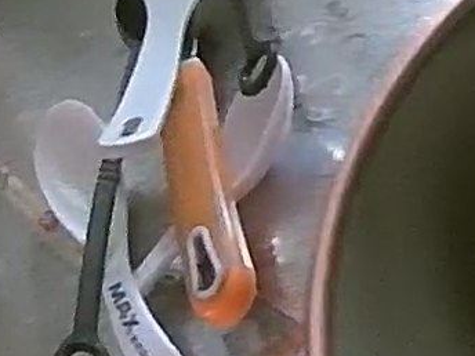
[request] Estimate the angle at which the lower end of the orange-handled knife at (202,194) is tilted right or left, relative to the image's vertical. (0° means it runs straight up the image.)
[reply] Right by 9 degrees.
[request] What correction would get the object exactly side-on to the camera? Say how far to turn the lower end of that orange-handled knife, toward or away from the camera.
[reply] Turn it away from the camera by 49 degrees.
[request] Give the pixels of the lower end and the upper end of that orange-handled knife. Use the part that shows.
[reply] (229,328) and (187,58)
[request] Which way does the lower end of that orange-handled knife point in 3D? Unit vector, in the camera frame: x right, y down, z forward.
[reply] x=0.12, y=0.65, z=-0.75
